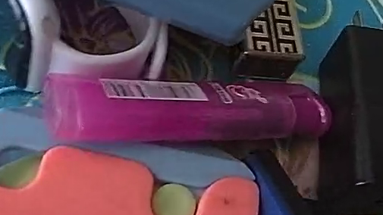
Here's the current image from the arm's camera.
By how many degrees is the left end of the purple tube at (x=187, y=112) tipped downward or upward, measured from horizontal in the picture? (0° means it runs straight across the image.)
0 degrees
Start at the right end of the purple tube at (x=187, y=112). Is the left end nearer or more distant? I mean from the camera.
nearer
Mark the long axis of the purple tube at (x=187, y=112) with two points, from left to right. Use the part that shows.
(x=42, y=111) and (x=331, y=108)
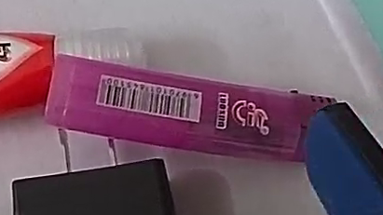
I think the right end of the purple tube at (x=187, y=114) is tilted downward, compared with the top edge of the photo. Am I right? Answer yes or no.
yes
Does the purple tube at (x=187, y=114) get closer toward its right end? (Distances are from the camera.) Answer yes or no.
no
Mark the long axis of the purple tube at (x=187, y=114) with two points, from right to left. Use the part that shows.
(x=325, y=133) and (x=48, y=90)
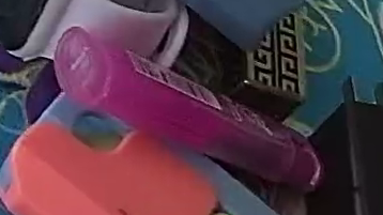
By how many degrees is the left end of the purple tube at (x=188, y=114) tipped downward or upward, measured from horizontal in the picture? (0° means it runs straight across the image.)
25 degrees up
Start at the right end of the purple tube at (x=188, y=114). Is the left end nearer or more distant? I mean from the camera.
nearer
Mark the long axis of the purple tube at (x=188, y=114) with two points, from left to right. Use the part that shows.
(x=54, y=53) and (x=320, y=177)
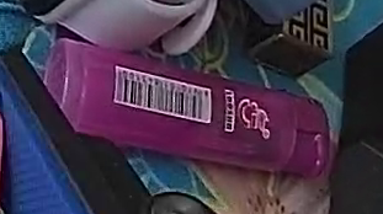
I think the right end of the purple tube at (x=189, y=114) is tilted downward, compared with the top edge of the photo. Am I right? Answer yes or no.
yes
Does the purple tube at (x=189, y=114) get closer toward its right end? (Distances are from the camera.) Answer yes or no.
no
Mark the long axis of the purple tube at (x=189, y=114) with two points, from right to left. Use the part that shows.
(x=335, y=144) and (x=42, y=78)
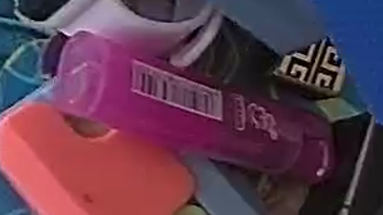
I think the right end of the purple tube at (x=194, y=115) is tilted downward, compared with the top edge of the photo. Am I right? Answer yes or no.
yes
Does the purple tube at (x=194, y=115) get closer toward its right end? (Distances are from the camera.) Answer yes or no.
no
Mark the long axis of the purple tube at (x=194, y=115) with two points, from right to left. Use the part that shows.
(x=337, y=156) and (x=53, y=63)
